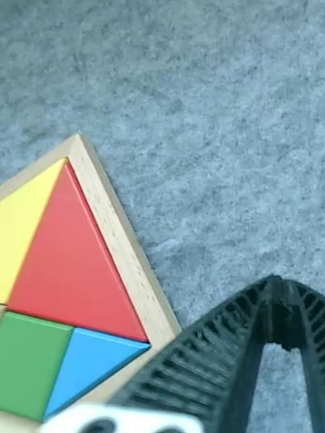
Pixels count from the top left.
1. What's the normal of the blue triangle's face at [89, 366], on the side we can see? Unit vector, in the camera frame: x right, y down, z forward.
(-0.50, -0.31, -0.81)
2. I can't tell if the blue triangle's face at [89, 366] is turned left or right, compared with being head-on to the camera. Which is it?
left
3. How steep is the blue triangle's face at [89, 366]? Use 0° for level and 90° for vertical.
2 deg
